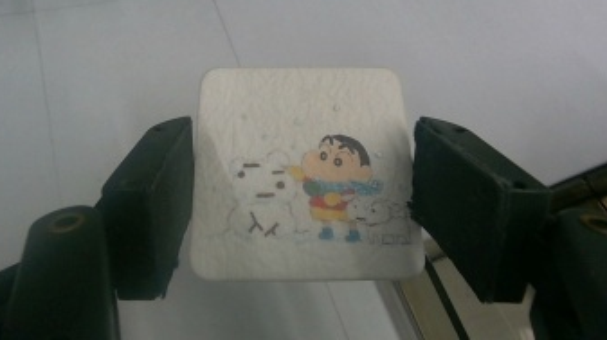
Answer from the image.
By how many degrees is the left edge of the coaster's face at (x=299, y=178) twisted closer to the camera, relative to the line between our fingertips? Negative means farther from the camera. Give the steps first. Normal (right, down, forward): (0.07, -0.25, -0.97)
Line between the fingertips: (1.00, 0.00, 0.09)
Result: -1
